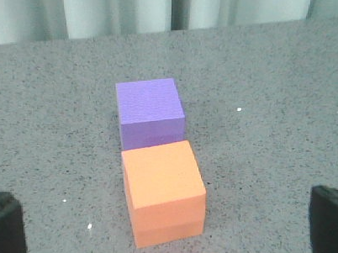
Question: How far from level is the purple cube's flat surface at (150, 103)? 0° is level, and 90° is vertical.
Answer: 1°.

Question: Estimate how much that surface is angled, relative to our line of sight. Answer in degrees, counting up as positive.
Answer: 47

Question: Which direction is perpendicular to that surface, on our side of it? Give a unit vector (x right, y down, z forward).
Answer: (0.02, -0.69, -0.72)

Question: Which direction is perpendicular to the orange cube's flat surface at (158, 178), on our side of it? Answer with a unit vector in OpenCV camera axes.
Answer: (0.01, -0.71, -0.70)

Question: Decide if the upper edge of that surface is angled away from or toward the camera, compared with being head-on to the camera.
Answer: Away.

